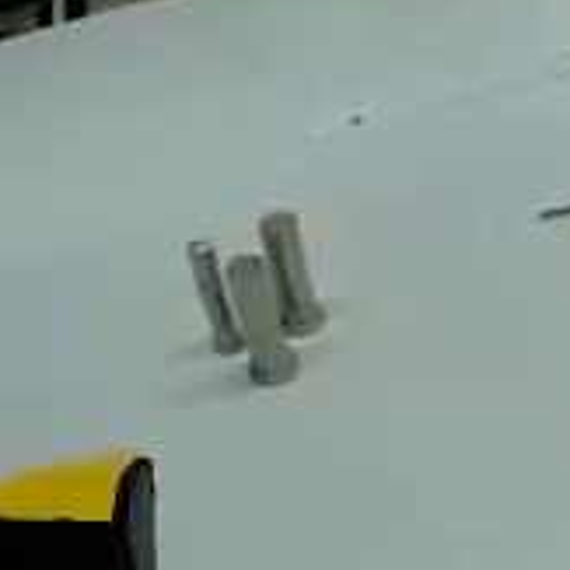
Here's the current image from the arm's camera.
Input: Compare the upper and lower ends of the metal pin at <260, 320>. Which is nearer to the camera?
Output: upper
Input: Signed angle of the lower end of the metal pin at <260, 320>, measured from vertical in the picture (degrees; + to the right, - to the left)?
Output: 16
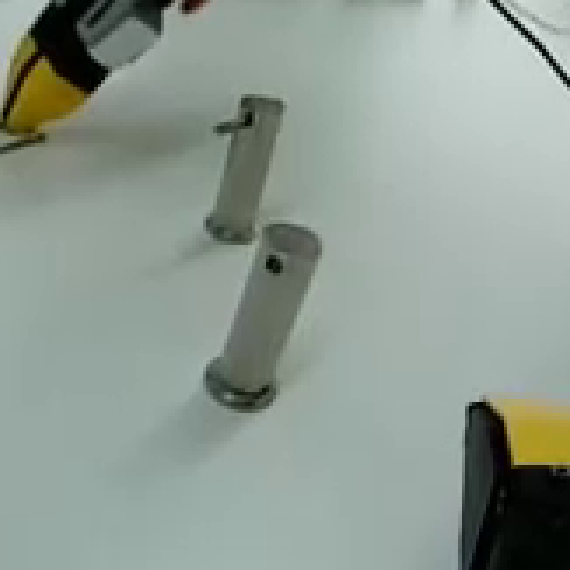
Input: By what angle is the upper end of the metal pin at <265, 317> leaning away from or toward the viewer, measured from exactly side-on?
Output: toward by 39°
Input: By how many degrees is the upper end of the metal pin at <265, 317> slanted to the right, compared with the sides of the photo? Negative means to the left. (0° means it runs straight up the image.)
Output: 21
